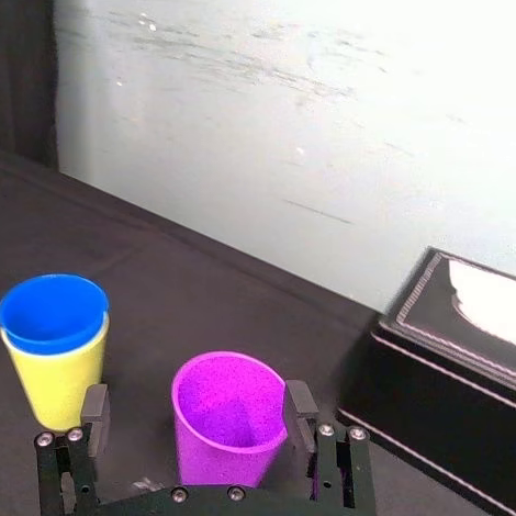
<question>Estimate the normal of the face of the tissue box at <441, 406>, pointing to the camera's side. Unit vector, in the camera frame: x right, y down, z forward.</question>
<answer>x=-0.50, y=0.40, z=-0.77</answer>
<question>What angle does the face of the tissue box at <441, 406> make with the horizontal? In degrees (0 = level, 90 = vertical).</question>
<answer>90°.</answer>
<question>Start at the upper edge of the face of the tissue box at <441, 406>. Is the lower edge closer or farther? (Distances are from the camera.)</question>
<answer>Farther.</answer>
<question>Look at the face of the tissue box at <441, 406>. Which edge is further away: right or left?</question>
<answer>Left.</answer>
